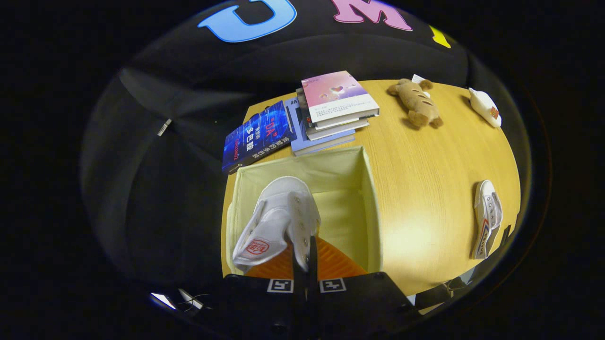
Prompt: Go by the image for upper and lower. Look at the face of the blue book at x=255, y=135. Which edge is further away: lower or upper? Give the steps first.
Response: Normal (right, down, forward): [-0.46, -0.31, -0.83]
Result: Upper

